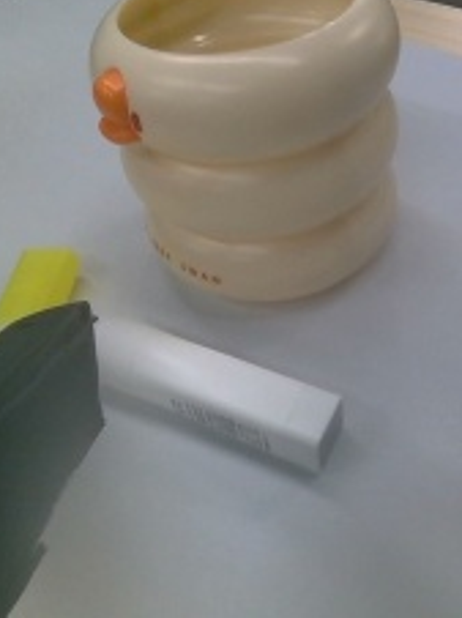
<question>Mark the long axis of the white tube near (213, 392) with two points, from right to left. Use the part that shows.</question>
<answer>(333, 442) and (89, 341)</answer>
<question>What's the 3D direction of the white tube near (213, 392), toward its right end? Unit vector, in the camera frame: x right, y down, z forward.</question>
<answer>x=0.86, y=0.31, z=-0.40</answer>
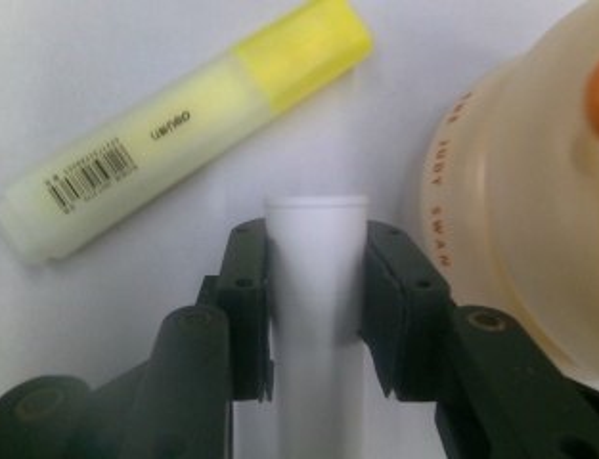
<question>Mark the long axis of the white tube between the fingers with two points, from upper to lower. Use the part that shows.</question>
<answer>(311, 196) and (323, 458)</answer>
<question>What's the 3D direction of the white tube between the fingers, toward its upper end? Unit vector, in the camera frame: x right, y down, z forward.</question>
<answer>x=-0.05, y=-0.99, z=-0.14</answer>
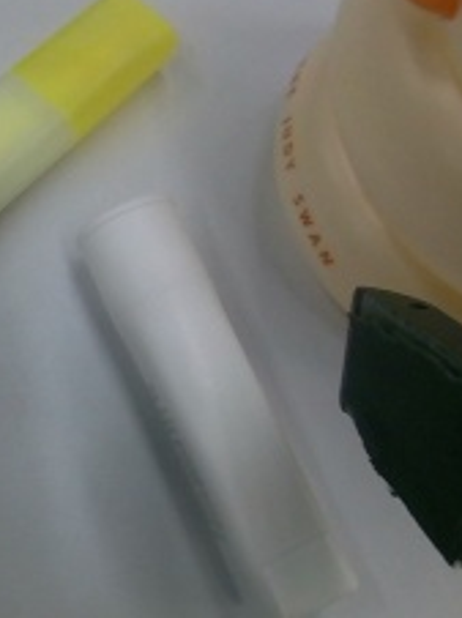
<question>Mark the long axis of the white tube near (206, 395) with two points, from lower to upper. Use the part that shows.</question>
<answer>(311, 612) and (115, 209)</answer>
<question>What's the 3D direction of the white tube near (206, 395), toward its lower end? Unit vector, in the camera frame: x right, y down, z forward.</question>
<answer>x=0.45, y=0.89, z=-0.09</answer>
